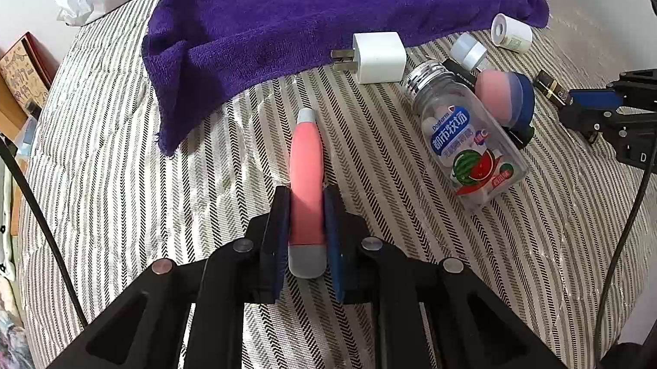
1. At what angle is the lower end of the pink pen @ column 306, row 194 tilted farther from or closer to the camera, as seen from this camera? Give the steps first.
Ends: lower column 307, row 279; upper column 305, row 108
Axis, upper to lower (right, down, forward): [0.05, 0.93, -0.37]
Result: closer to the camera by 22°
